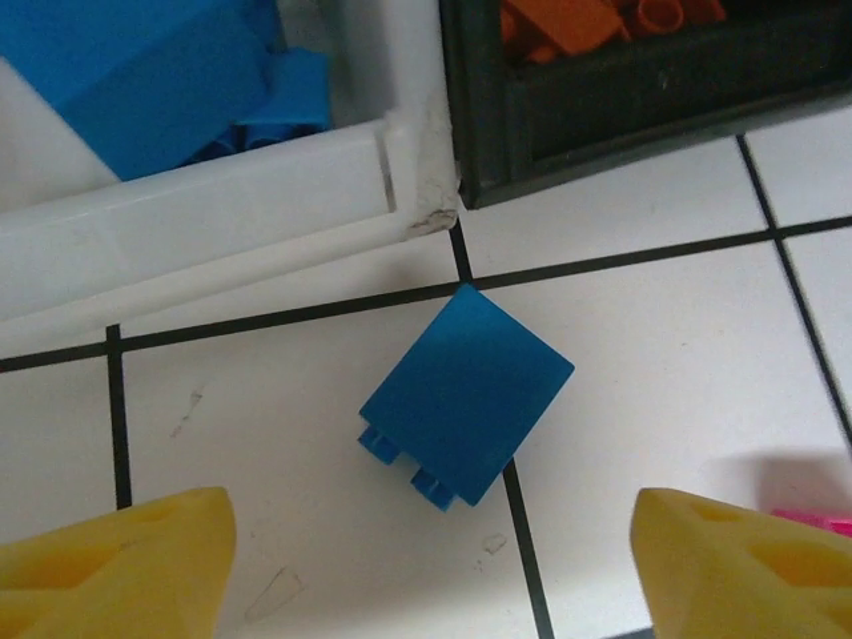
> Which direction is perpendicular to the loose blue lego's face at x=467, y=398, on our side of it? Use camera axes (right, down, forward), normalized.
(0.06, -0.23, -0.97)
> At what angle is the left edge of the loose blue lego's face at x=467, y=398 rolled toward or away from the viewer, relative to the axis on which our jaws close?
3° toward
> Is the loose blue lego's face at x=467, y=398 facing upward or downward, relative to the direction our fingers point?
Up
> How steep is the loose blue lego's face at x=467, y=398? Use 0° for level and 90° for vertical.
1°
